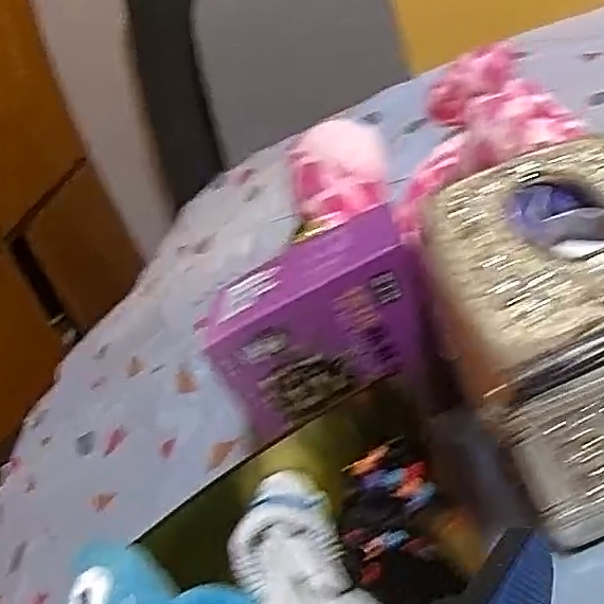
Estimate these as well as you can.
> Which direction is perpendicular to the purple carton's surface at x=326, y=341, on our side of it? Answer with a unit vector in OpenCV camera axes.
x=-0.09, y=0.44, z=-0.89
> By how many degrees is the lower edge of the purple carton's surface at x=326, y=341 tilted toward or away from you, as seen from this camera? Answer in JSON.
{"direction": "away", "degrees": 30}
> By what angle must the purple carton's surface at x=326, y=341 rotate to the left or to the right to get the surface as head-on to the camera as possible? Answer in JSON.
{"turn": "right", "degrees": 3}
